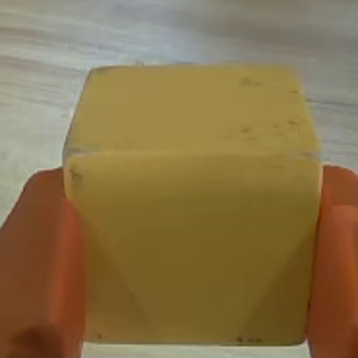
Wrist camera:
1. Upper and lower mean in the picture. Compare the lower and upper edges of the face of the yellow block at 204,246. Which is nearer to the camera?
the upper edge
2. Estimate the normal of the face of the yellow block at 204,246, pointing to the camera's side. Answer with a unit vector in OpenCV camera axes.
(-0.02, 0.48, -0.88)
